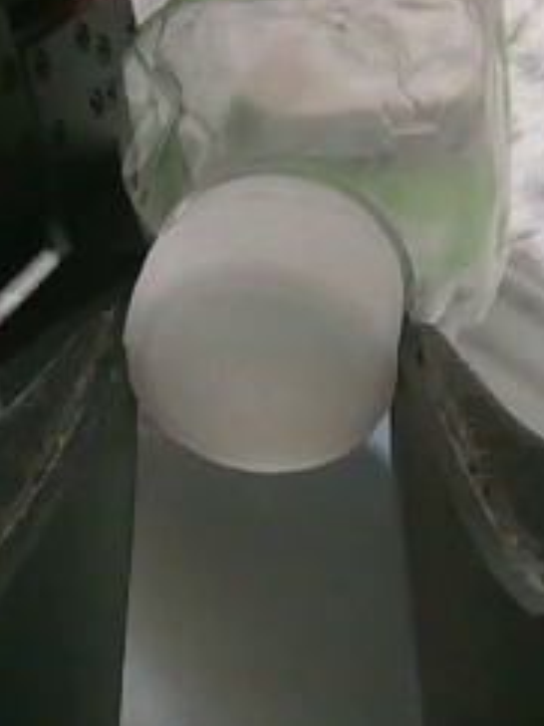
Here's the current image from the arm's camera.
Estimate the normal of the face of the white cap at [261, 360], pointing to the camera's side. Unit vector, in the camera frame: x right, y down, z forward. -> x=-0.07, y=0.39, z=-0.92
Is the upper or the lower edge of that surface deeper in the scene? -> Lower.
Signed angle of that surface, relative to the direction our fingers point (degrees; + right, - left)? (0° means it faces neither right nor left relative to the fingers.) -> -4
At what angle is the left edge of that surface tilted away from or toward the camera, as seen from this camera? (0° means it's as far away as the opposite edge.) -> 5 deg away.
